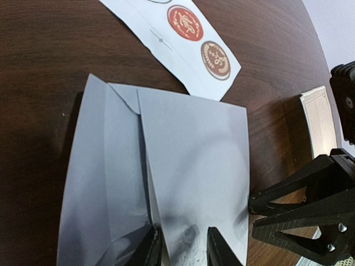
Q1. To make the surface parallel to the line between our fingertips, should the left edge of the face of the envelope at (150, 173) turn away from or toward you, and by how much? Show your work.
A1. Normal (right, down, forward): x=0.55, y=-0.11, z=-0.83
Line between the fingertips: x=1.00, y=0.00, z=-0.04
Result: Turn it 35 degrees away from me.

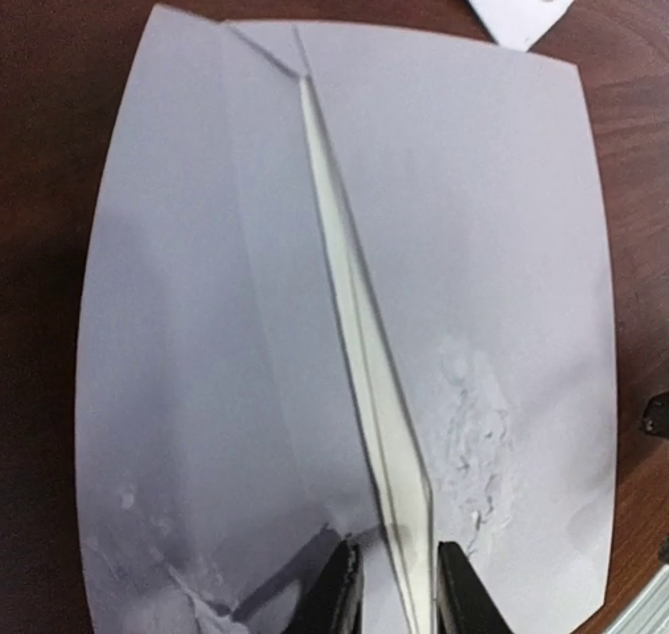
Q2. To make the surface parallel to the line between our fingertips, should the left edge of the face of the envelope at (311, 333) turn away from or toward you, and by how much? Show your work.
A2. Normal (right, down, forward): x=0.37, y=0.05, z=-0.93
Line between the fingertips: x=0.99, y=0.00, z=-0.15
Result: Turn it 30 degrees away from me.

